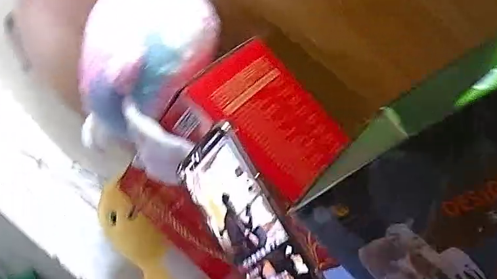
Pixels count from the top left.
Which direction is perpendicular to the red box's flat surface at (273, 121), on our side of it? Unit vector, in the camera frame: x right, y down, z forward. (0.47, -0.45, -0.76)
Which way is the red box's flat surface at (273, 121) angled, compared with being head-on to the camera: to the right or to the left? to the right
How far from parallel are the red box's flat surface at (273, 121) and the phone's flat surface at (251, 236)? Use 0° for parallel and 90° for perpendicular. 80°
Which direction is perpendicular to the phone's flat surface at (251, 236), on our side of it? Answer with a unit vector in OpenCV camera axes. (-0.67, 0.16, -0.73)
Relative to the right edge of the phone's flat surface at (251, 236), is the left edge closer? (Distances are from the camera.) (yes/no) no
